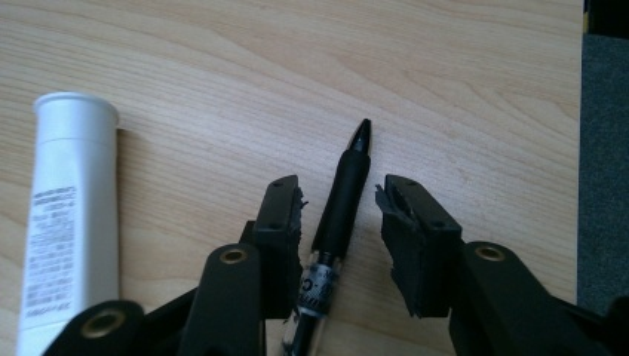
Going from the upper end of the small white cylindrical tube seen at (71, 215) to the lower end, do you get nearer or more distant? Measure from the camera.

nearer

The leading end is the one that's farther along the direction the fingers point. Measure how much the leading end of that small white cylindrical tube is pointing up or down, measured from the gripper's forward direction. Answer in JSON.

{"direction": "up", "degrees": 53}

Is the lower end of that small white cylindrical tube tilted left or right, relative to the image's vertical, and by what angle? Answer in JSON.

{"direction": "left", "degrees": 3}

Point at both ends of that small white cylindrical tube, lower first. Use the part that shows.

(63, 349) and (78, 93)

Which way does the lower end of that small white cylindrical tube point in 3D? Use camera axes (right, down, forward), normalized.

x=0.18, y=0.93, z=-0.31

